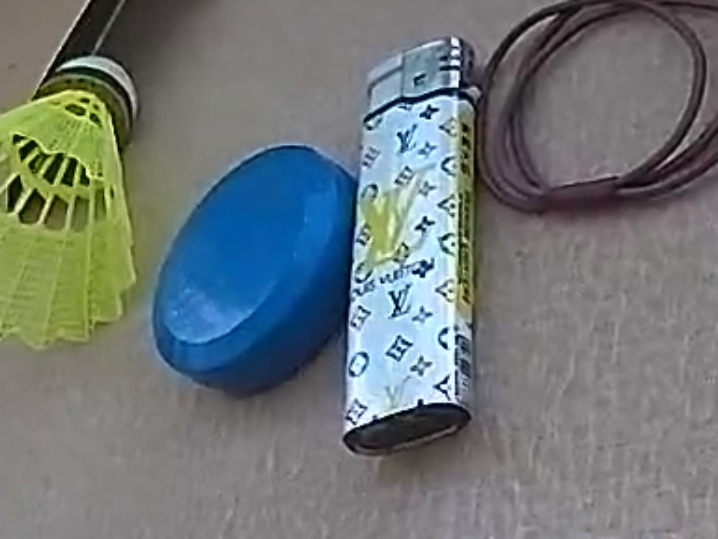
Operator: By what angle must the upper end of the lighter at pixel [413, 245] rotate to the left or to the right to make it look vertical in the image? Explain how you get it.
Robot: Ends: upper [420, 36]; lower [409, 455]
Result: turn it 2° to the left
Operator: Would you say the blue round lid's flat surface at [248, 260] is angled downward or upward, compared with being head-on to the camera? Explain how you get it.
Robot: Normal (right, down, forward): (-0.63, -0.46, -0.62)
Result: upward
